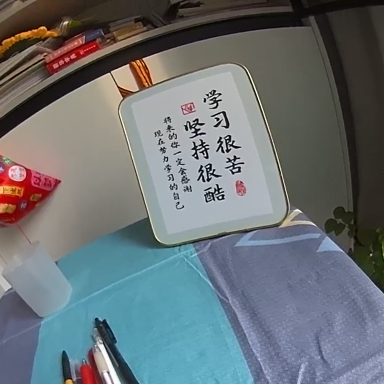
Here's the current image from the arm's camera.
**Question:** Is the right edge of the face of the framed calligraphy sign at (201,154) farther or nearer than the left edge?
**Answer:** Nearer

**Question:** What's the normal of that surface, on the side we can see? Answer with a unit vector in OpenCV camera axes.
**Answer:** [-0.25, 0.00, -0.97]

